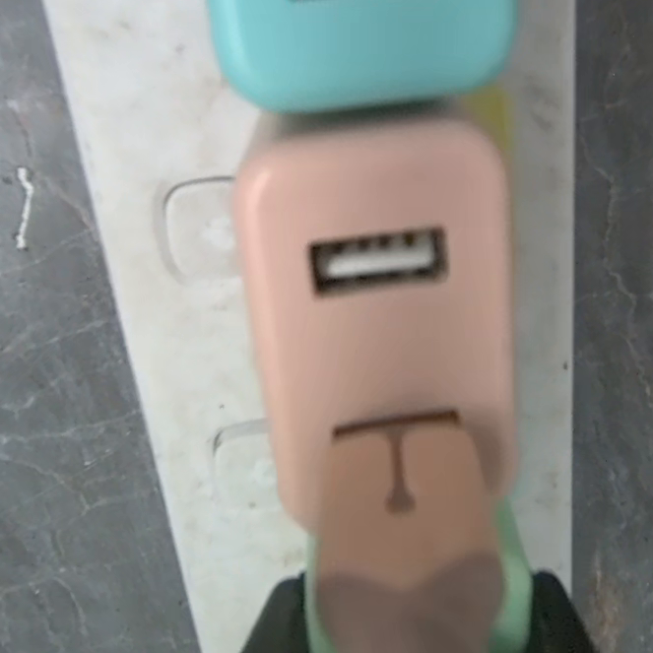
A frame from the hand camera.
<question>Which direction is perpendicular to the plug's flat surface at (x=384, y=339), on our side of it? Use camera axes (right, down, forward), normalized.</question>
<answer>(-0.01, 0.43, -0.90)</answer>
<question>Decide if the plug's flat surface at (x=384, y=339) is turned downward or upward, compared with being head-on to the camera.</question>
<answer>Downward.</answer>
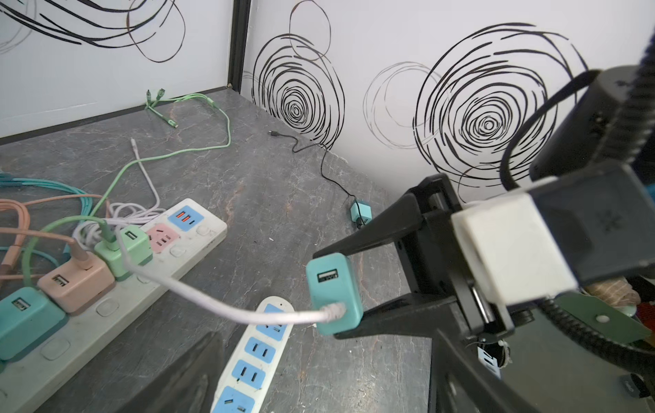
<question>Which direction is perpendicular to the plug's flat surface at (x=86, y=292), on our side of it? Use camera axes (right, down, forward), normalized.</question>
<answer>(0.85, 0.52, -0.07)</answer>
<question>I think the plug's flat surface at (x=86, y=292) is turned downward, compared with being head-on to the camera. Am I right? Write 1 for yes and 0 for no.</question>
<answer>1</answer>
